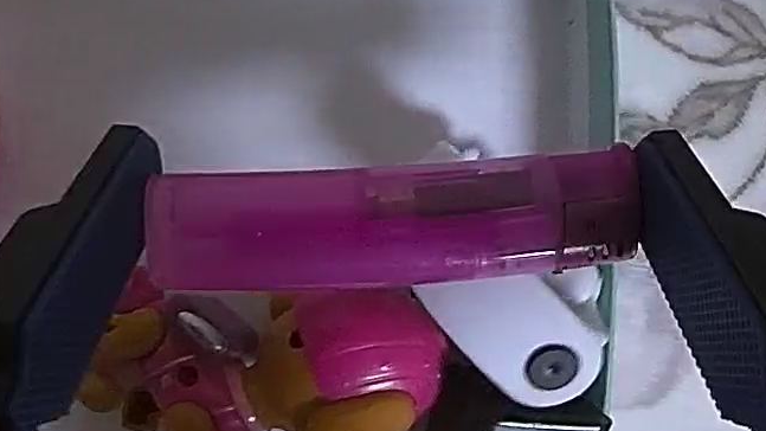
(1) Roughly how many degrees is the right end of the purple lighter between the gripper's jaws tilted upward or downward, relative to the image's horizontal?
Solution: 5 degrees up
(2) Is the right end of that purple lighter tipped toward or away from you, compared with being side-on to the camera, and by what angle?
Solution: 5 degrees away
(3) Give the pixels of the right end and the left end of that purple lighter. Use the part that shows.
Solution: x=643, y=196 and x=144, y=239
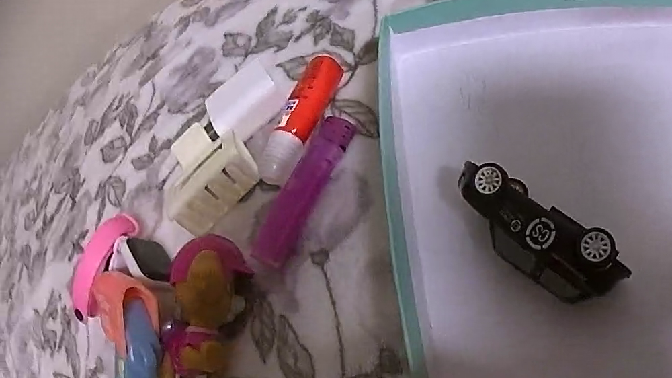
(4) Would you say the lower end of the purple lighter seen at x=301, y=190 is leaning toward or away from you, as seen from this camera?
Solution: toward
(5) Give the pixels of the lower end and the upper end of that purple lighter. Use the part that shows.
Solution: x=263, y=264 and x=344, y=119
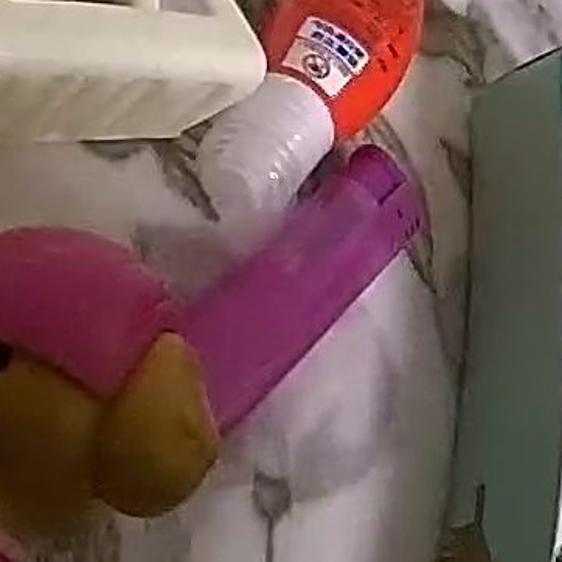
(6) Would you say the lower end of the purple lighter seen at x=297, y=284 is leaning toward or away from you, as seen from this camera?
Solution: toward
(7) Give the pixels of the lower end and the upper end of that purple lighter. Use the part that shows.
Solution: x=194, y=406 and x=395, y=161
